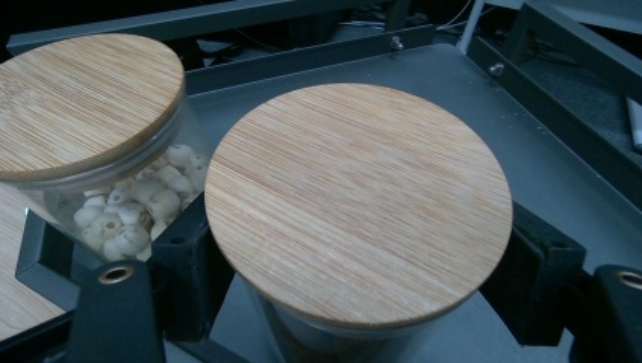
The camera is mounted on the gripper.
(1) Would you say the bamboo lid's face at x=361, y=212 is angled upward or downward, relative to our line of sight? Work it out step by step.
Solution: Normal (right, down, forward): x=0.01, y=-0.60, z=-0.80
Result: Up
